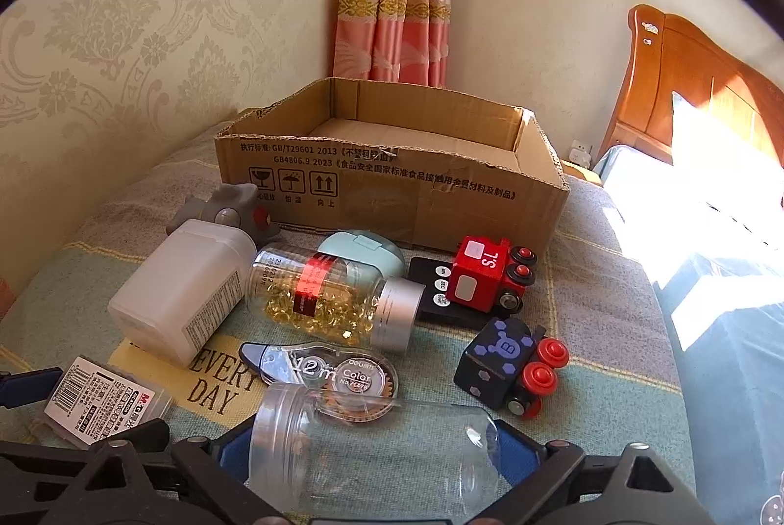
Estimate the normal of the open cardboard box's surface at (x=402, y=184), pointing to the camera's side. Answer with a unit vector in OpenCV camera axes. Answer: x=-0.19, y=0.62, z=-0.76
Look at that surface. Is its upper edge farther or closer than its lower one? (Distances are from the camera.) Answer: closer
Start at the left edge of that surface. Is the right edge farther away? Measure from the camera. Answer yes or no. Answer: no
